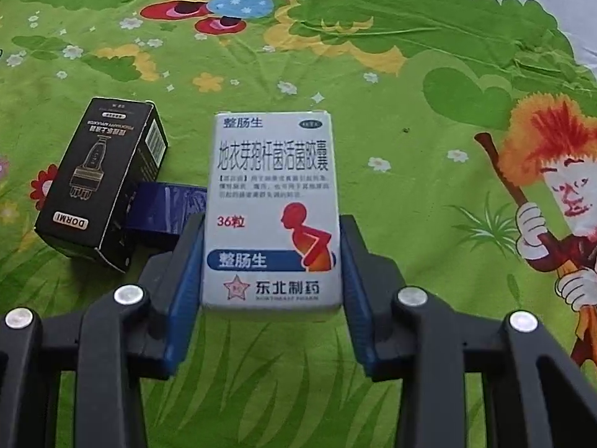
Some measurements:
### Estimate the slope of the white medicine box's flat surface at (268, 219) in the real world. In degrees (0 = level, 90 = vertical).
3 degrees.

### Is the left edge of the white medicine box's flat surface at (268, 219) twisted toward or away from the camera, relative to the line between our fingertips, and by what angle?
4 degrees away.

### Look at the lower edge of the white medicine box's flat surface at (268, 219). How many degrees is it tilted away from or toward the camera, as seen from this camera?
20 degrees toward.

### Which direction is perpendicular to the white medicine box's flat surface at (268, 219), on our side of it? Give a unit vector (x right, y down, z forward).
(0.00, -0.33, -0.94)

